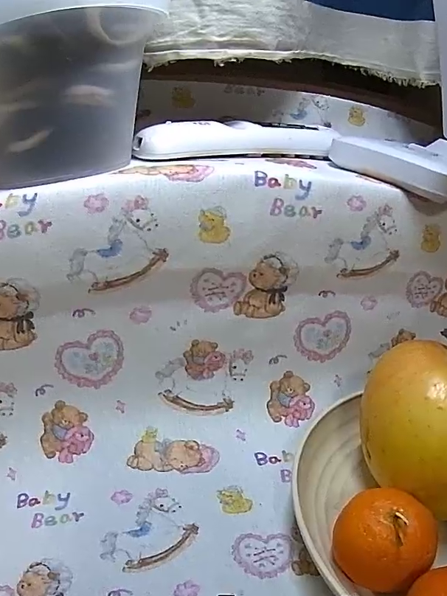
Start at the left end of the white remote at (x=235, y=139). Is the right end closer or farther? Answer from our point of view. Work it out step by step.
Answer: Ends: right (x=337, y=145); left (x=133, y=144)
Axis, left to right (right, down, forward): [0.91, -0.15, 0.39]
Result: farther
